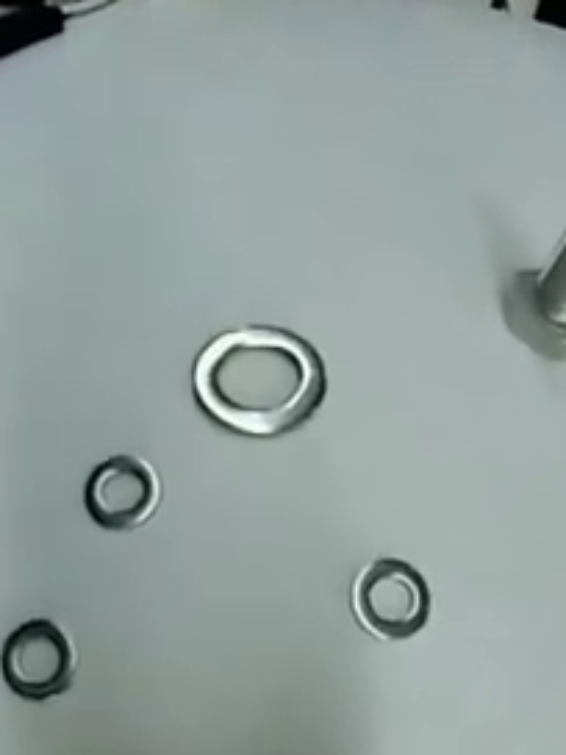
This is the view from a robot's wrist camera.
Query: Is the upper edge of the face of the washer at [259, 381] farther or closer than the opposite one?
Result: farther
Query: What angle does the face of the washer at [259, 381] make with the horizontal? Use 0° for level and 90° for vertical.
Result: 1°
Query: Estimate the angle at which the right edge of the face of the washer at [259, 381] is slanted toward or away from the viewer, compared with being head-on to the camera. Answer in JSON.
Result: {"direction": "away", "degrees": 2}
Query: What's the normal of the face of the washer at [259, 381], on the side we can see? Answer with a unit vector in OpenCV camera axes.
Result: x=0.07, y=-0.57, z=-0.82
